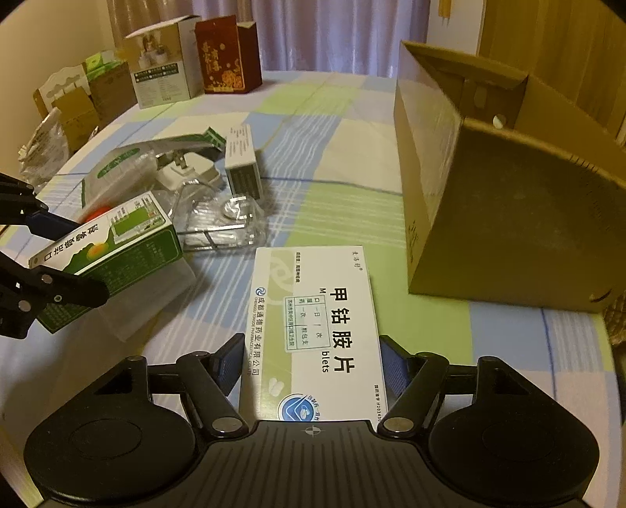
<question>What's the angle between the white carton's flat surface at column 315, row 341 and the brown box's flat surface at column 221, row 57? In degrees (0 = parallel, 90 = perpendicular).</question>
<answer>89°</answer>
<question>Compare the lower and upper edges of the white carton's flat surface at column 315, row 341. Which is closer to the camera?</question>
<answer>Lower</answer>
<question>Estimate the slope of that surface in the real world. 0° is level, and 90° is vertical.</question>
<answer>1°</answer>
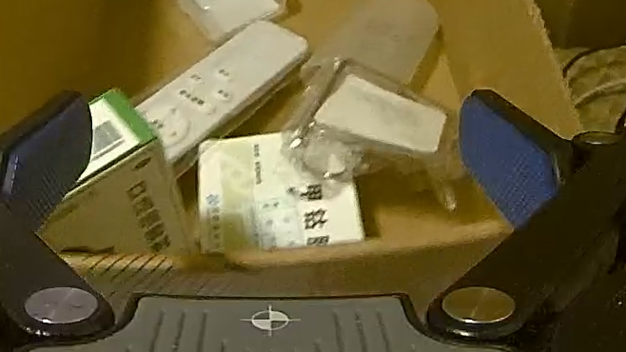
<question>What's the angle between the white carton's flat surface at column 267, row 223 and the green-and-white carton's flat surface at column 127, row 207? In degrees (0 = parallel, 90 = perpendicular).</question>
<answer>78°</answer>
